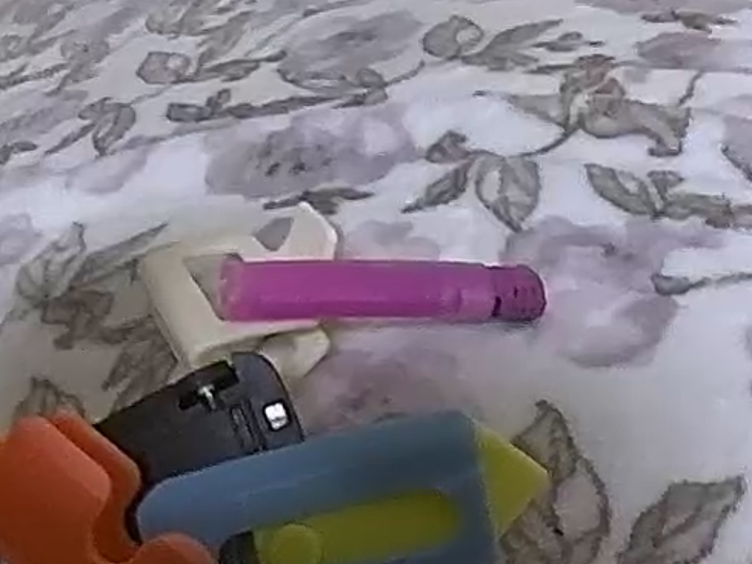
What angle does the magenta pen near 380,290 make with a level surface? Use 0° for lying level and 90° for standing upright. 21°
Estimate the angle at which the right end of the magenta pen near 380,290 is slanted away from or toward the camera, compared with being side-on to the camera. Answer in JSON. {"direction": "away", "degrees": 13}
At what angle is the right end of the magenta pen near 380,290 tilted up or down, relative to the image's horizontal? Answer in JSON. {"direction": "none", "degrees": 0}
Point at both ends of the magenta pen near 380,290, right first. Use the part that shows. 546,295 and 215,294
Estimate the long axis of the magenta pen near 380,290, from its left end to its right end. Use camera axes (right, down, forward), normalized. (0.97, 0.02, 0.22)
